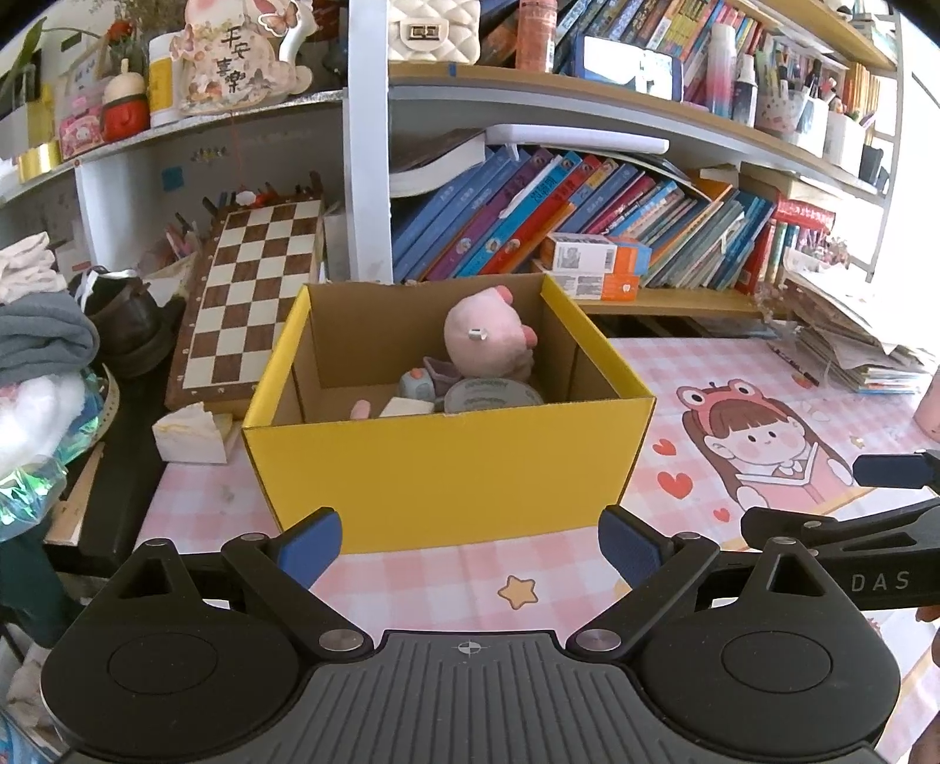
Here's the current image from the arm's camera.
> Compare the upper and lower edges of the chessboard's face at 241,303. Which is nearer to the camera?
lower
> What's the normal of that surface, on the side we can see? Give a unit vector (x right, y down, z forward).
[0.10, -0.47, -0.88]
